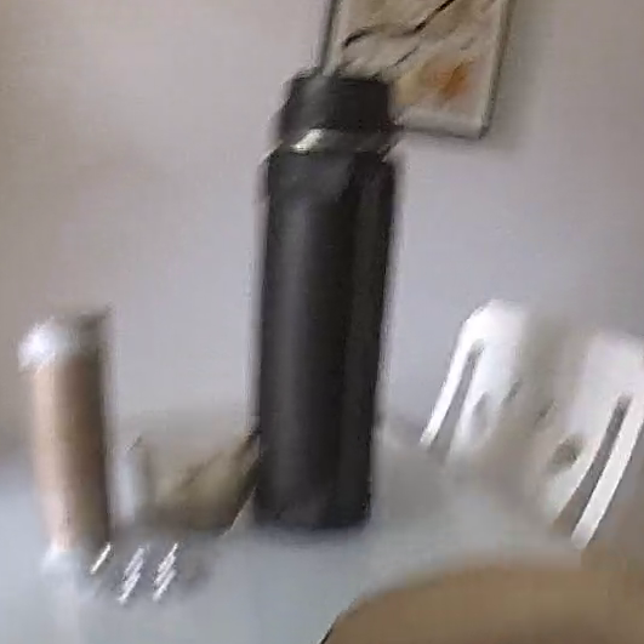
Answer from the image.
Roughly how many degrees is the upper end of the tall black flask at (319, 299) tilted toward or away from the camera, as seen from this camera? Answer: 5 degrees toward
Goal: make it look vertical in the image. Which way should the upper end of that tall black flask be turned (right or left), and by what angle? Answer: turn it 4 degrees left
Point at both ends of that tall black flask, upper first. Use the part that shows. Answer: (343, 71) and (309, 532)
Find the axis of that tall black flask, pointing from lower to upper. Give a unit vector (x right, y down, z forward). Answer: (0.04, -0.99, -0.10)
